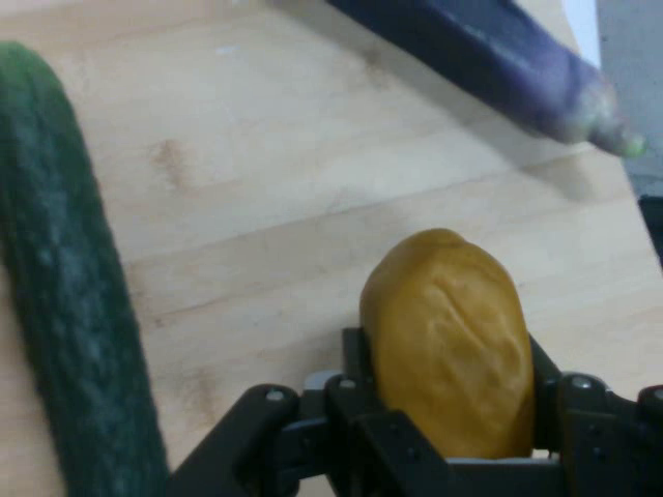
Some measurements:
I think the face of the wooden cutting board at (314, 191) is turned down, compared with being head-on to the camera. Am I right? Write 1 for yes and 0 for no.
0
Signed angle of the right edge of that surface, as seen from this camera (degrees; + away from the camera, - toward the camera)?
3
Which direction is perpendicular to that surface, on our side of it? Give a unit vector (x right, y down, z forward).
[0.07, -0.19, -0.98]
